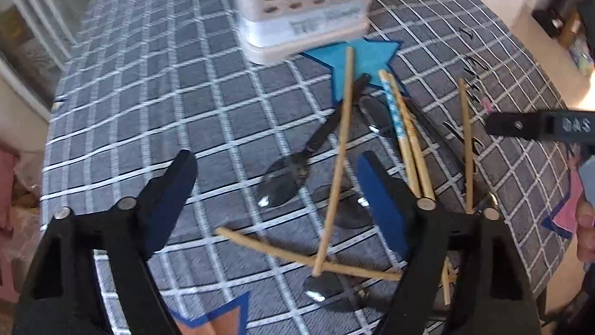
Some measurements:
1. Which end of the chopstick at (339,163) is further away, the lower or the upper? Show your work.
Ends: upper (351,46); lower (316,276)
Axis, lower to upper (right, down, forward): [0.21, -0.92, 0.34]
Result: The upper end
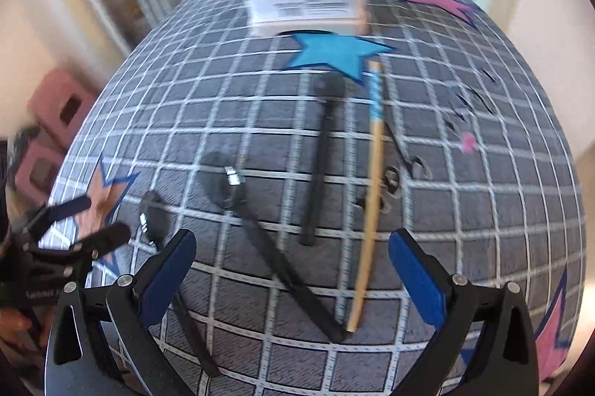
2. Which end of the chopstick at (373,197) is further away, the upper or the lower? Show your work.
Ends: upper (374,60); lower (351,332)
Axis, lower to upper (right, down, forward): [0.20, -0.93, 0.29]
Result: The upper end
